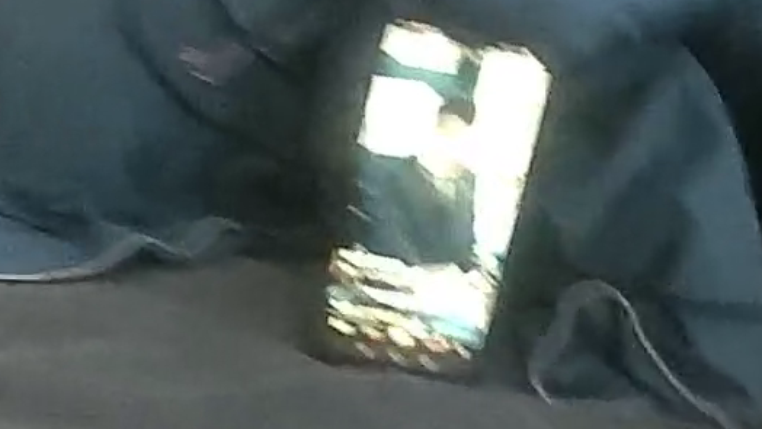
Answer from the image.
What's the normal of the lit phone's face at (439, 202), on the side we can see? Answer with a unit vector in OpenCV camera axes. [0.09, -0.04, -1.00]
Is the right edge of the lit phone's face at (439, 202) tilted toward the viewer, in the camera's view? No
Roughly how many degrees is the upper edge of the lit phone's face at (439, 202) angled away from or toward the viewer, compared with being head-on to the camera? Away by 3°
